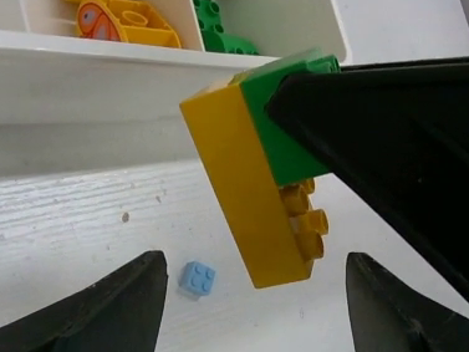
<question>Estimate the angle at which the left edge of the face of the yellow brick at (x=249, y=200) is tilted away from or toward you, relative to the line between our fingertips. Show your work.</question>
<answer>Normal (right, down, forward): (-0.27, 0.39, -0.88)
Line between the fingertips: (1.00, -0.01, -0.10)
Result: 11° away</answer>
